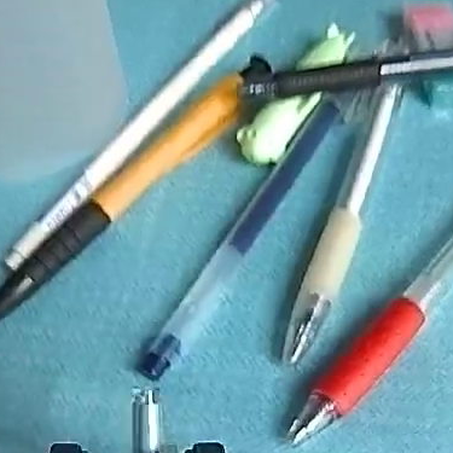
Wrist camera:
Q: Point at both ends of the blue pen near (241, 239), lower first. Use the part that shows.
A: (149, 378) and (331, 100)
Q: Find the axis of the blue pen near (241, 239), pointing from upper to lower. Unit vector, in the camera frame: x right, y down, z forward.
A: [-0.49, 0.73, -0.47]
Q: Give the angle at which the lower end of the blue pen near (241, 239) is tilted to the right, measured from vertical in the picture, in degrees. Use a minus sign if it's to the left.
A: -33
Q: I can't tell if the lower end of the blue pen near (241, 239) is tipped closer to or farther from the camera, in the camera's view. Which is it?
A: Closer
